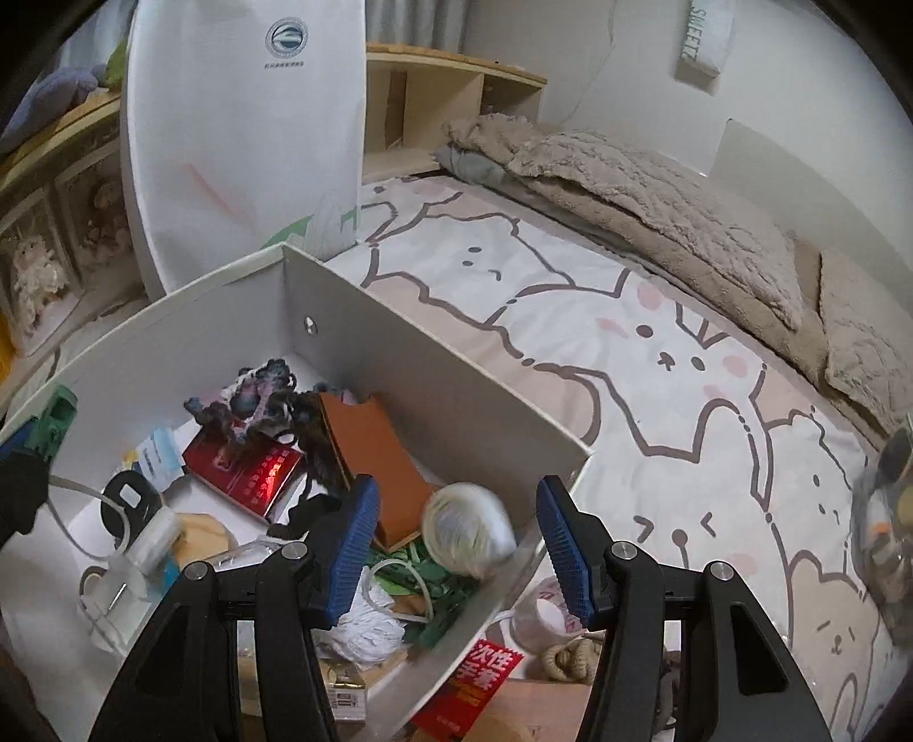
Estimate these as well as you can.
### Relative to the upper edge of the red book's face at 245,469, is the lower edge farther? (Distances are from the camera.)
No

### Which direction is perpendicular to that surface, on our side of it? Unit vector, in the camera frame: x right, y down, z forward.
x=0.18, y=-0.67, z=-0.72

